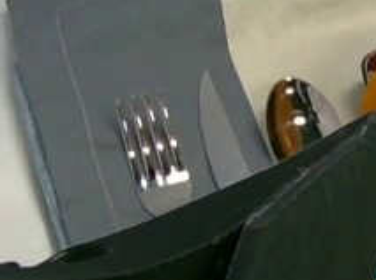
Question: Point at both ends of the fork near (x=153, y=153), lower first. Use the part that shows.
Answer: (x=171, y=210) and (x=134, y=95)

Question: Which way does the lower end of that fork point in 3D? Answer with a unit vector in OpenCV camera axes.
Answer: [0.29, 0.86, -0.41]

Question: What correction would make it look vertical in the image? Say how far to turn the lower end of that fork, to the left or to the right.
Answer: turn it to the left by 18 degrees

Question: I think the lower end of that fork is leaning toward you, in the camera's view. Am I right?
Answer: yes

